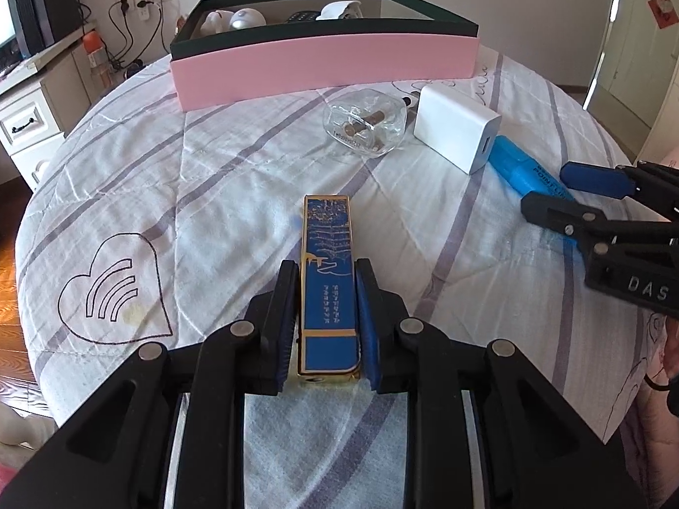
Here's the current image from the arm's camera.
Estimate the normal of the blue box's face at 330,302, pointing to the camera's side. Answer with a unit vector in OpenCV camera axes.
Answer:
[0.04, -0.58, -0.81]
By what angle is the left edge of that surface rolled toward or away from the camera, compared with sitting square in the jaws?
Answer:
1° away
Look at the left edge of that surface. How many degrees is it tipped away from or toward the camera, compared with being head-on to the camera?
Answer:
1° toward
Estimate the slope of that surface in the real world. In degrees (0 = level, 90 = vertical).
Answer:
2°
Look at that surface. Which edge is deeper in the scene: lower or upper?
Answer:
upper
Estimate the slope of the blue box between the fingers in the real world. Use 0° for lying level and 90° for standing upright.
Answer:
2°
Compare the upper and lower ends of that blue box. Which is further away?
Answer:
upper
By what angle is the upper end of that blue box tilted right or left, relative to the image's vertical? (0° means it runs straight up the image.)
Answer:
1° left
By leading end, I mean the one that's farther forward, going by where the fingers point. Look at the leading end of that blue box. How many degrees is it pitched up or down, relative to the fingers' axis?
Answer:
27° up
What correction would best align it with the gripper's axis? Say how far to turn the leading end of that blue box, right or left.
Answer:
turn it 1° left
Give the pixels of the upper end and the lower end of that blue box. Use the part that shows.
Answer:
327,195 and 329,377
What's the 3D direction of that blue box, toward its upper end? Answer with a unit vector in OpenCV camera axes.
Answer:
[-0.04, -0.81, 0.58]
